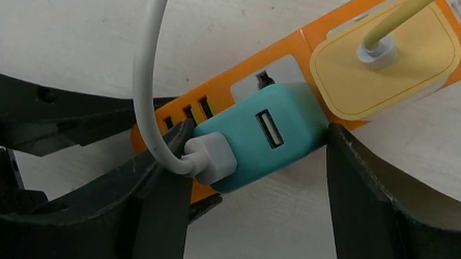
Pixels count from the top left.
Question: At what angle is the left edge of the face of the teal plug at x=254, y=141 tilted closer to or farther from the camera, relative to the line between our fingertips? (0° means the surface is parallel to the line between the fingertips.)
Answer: 10 degrees farther from the camera

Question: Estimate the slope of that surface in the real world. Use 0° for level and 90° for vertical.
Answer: 2 degrees

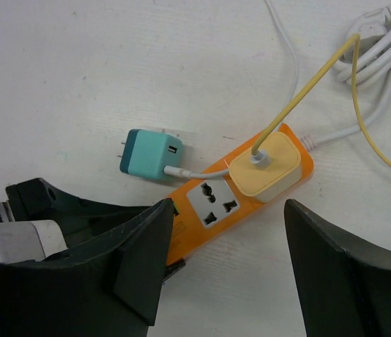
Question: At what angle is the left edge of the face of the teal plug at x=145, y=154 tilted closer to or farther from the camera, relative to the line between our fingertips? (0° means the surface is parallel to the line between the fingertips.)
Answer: 13 degrees farther from the camera

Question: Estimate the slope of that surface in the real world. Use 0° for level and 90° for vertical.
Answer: 9 degrees

